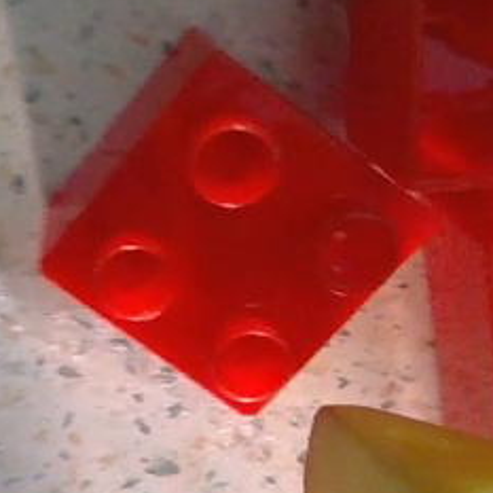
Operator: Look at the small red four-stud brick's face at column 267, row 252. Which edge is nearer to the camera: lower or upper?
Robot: the upper edge
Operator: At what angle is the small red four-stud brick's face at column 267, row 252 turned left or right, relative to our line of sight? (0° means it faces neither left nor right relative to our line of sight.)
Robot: right by 10°
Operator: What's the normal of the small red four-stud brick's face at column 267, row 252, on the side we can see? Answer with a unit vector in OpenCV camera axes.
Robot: (0.15, 0.31, -0.94)
